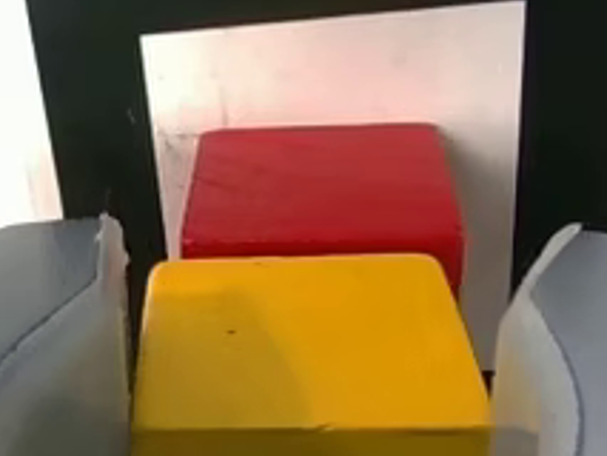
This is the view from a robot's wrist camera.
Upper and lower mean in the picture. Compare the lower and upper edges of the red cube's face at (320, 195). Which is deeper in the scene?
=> the upper edge
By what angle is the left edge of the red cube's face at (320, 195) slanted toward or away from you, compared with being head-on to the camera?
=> away from me by 1 degree
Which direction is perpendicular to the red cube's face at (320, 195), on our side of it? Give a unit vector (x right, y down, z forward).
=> [-0.02, -0.88, -0.48]
